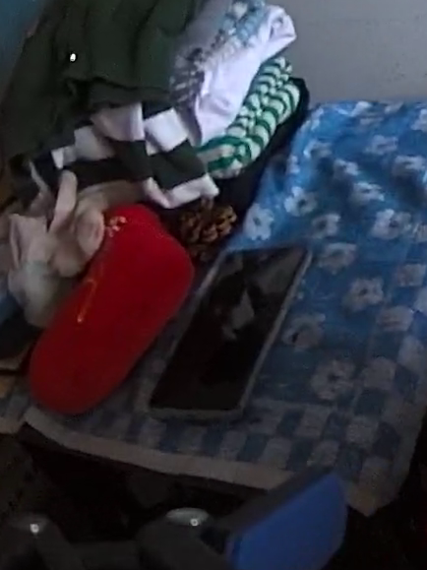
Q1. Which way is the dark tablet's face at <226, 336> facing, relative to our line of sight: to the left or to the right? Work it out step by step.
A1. Normal (right, down, forward): (-0.32, -0.76, -0.56)
Result: left

